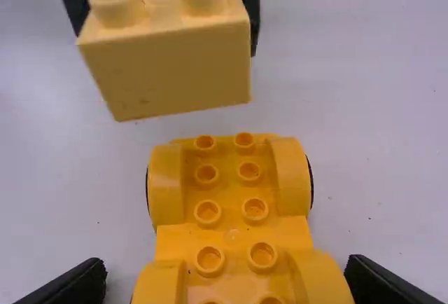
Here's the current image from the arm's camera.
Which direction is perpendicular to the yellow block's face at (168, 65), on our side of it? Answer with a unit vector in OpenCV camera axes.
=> (0.14, 0.67, -0.73)
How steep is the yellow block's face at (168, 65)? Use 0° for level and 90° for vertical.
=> 85 degrees.
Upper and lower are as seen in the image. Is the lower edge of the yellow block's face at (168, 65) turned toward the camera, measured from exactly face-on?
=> No.
